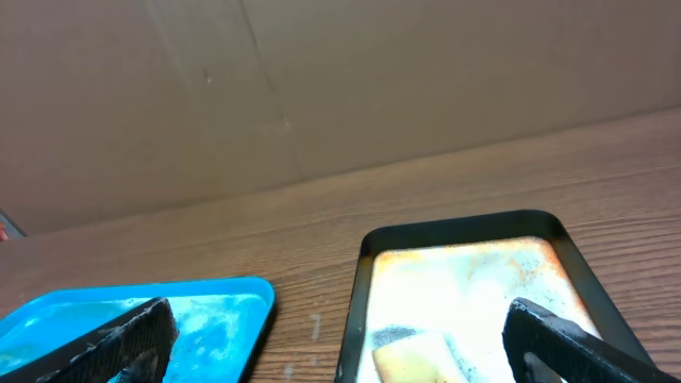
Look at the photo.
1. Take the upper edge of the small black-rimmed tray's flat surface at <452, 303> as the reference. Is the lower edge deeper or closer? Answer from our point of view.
closer
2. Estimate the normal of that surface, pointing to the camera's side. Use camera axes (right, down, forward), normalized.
x=-0.26, y=-0.86, z=-0.43
